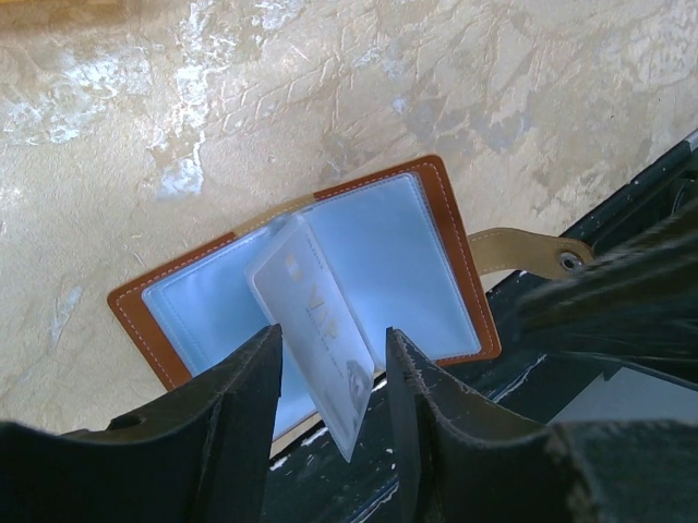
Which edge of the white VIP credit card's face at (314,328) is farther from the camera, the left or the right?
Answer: the right edge
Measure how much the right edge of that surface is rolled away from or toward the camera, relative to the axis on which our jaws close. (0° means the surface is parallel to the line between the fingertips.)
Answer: away from the camera by 61°
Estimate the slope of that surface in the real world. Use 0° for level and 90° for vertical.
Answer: 47°
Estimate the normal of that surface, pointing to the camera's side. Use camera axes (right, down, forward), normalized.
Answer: [0.88, -0.24, -0.41]
